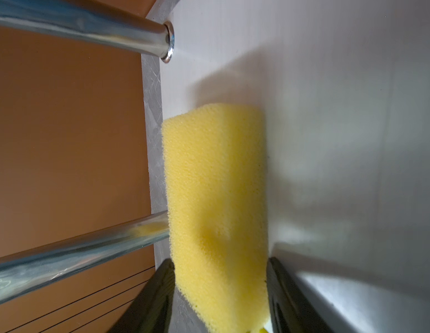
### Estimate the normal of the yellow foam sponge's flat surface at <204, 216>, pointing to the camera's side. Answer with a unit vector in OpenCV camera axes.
[-0.76, 0.09, -0.64]

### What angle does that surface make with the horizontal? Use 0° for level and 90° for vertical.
5 degrees

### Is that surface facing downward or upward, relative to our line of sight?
Downward

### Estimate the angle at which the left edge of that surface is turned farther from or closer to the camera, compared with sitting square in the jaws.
48 degrees farther from the camera

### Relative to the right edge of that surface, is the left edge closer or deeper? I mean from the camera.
Deeper

